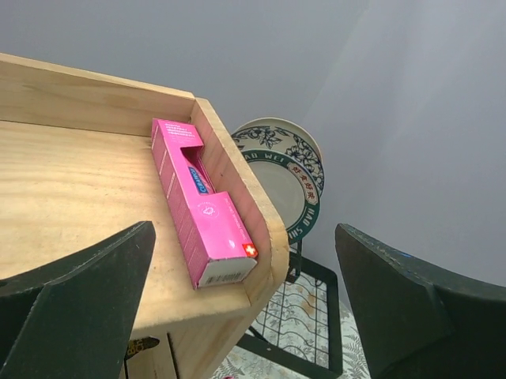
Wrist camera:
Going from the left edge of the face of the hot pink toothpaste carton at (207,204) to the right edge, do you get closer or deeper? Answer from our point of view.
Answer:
Deeper
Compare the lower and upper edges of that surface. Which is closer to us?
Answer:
Lower
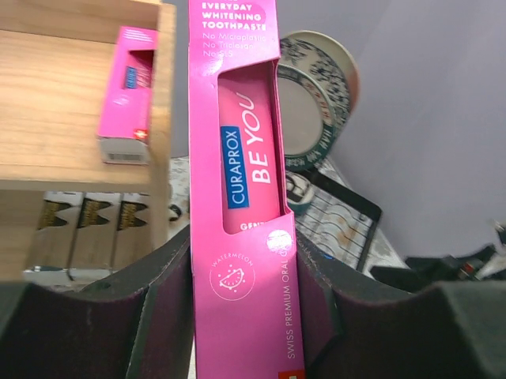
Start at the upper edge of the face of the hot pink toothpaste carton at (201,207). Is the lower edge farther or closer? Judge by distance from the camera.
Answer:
Closer
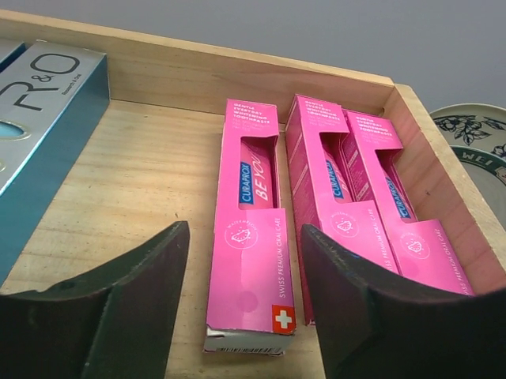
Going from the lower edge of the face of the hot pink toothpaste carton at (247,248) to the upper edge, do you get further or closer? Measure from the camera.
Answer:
Further
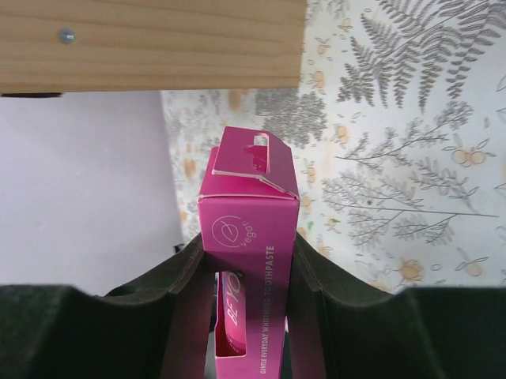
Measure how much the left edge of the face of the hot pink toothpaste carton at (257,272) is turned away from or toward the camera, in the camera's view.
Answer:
4° away
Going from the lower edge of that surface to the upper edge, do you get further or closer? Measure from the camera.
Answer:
Closer
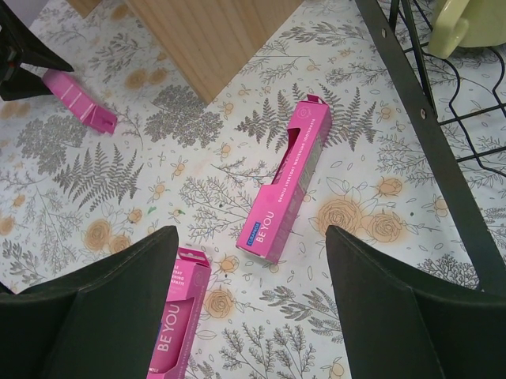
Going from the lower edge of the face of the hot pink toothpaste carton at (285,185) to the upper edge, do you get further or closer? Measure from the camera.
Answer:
Further
